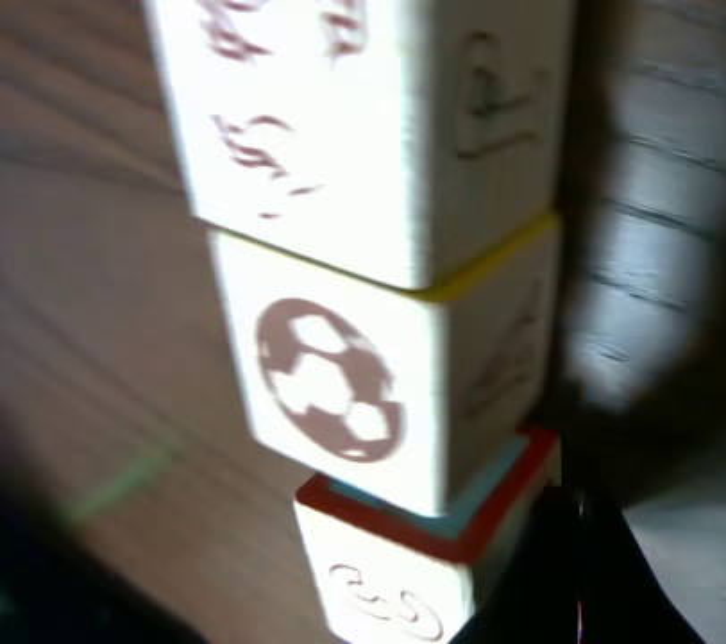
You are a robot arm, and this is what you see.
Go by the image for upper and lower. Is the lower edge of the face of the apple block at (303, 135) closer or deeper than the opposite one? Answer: Deeper
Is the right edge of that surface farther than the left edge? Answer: No
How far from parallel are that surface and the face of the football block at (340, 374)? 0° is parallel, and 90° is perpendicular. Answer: 0°
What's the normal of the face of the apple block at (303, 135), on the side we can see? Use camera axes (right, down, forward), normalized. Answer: x=-0.63, y=0.43, z=-0.65
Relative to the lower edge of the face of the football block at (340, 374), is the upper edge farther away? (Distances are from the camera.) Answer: No
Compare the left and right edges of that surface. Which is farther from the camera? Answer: Left
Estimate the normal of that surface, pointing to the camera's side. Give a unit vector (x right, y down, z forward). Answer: x=-0.62, y=0.43, z=-0.65
